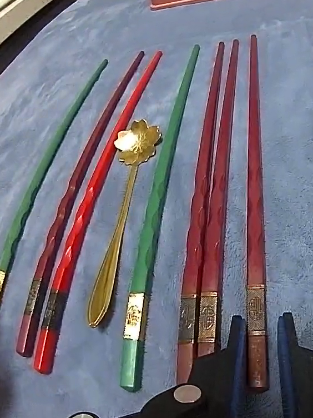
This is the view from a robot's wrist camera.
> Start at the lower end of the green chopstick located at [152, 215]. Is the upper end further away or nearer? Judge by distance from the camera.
Further away
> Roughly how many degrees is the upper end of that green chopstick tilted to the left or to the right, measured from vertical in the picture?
11 degrees to the right
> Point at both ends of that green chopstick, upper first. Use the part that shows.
[197, 45] and [128, 390]
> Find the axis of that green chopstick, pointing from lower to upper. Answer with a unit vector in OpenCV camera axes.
[0.16, -0.81, 0.56]
